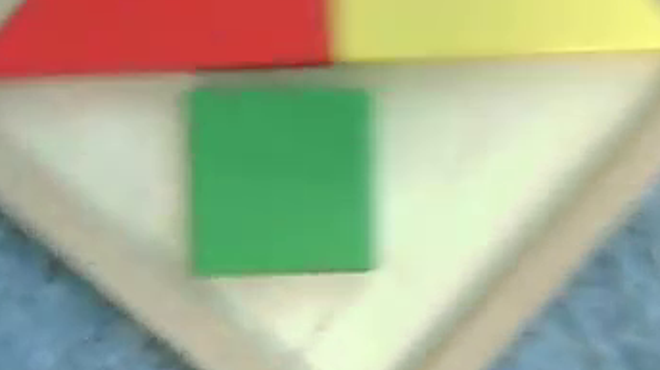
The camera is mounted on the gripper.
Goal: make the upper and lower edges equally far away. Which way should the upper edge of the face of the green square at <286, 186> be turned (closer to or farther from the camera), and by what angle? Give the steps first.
Normal (right, down, forward): x=-0.15, y=0.02, z=-0.99
Result: turn it 2° farther from the camera
